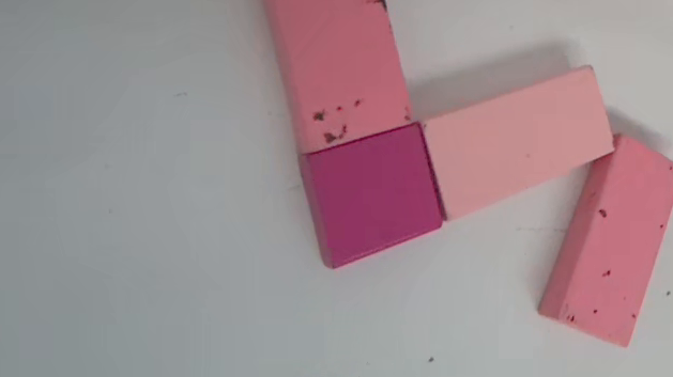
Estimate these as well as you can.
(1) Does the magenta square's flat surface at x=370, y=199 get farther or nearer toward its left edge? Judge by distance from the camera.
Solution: nearer
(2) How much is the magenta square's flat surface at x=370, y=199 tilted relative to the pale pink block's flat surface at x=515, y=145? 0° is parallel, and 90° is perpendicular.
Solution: 1°
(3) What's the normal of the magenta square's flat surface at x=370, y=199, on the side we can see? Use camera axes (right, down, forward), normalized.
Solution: (0.21, 0.01, -0.98)
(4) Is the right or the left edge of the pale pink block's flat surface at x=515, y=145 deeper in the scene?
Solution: right
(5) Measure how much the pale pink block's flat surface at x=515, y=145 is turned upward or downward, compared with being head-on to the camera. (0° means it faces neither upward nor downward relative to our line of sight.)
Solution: up by 2°
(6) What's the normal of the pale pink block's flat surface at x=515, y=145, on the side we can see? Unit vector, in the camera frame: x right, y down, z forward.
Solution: (0.19, 0.00, -0.98)
